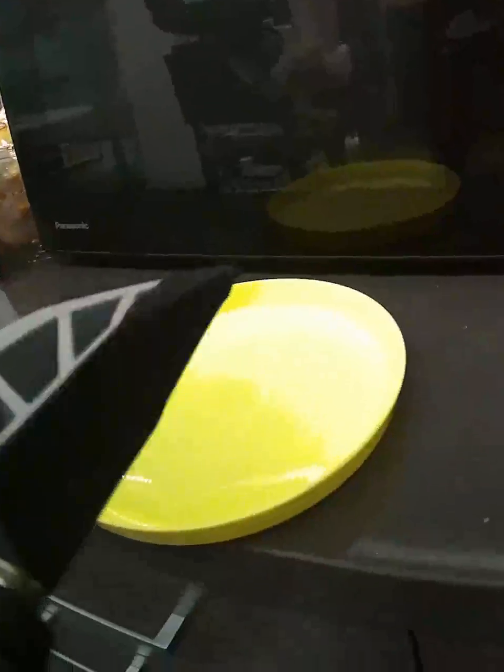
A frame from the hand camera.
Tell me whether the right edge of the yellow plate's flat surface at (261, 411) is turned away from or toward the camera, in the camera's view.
toward
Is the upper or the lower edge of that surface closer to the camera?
lower
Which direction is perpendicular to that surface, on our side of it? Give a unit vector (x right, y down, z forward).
x=-0.25, y=-0.81, z=-0.53
